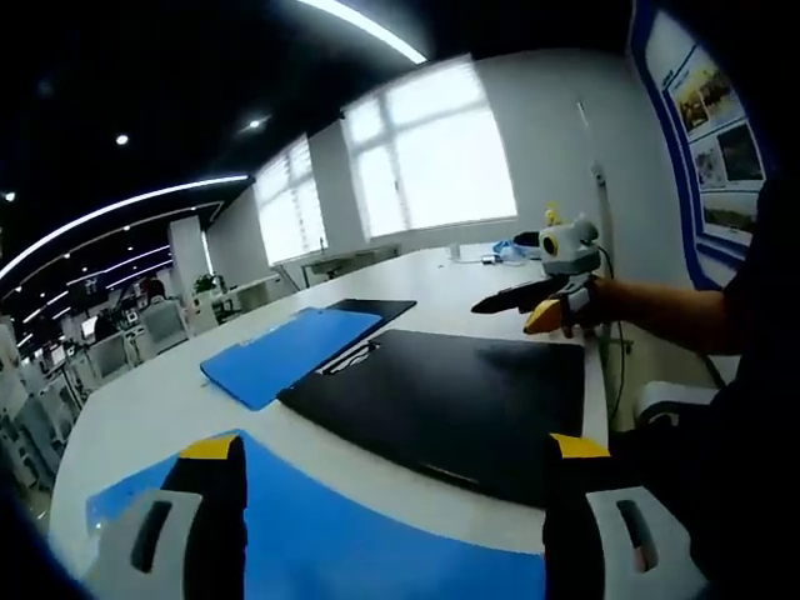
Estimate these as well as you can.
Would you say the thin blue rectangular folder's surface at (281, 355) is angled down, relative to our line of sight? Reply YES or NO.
NO
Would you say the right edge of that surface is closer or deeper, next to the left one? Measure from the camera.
closer
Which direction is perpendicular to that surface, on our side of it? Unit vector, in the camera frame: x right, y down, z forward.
x=-0.10, y=-0.94, z=-0.33
